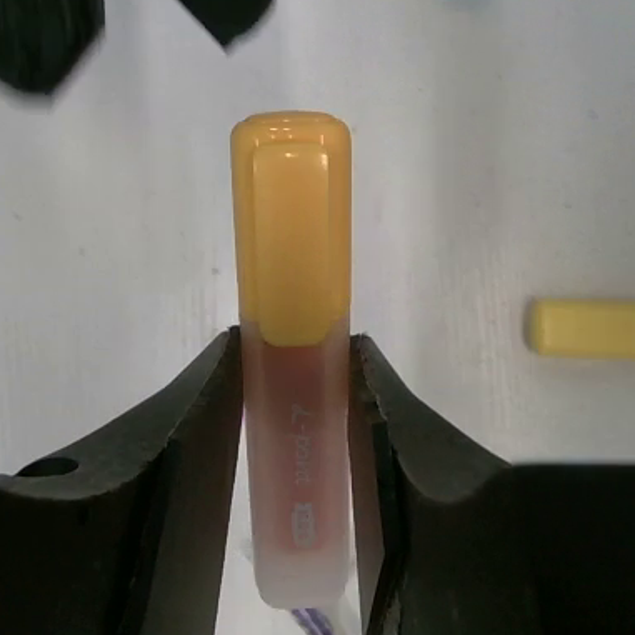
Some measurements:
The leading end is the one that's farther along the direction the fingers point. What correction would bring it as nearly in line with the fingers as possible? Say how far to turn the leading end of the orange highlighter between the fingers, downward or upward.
Turn it down by 60°.
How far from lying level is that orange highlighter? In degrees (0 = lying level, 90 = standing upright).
24°.
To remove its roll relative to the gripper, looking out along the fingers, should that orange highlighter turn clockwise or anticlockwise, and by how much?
Turn it clockwise by 1°.
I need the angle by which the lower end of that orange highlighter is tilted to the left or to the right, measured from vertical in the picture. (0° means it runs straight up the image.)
Right by 2°.
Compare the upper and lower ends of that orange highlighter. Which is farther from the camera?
Lower.
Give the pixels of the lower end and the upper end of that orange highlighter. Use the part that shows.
(x=302, y=607) and (x=286, y=112)
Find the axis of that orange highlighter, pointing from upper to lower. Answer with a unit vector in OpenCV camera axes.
(0.02, 0.91, 0.42)
